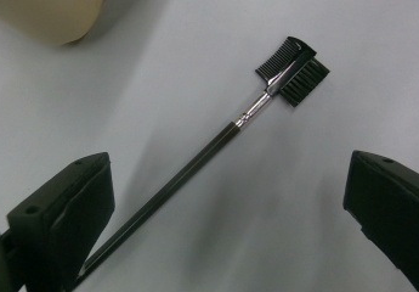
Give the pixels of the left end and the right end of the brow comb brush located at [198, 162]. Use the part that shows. [73, 280] and [315, 51]
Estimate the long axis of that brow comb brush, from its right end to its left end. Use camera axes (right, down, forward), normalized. [-0.73, 0.69, -0.01]
